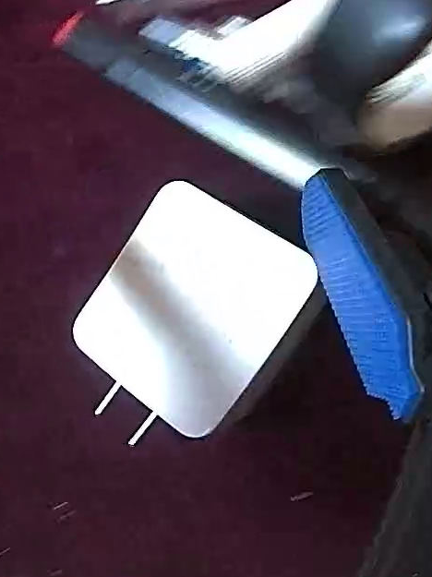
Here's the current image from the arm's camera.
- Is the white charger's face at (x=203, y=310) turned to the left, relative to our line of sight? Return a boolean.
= true
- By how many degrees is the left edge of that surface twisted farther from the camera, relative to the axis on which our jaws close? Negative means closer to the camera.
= 29
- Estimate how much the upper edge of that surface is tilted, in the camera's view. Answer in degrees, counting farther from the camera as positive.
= 0
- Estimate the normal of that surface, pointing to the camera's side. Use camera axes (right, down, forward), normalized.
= (-0.36, -0.03, -0.93)
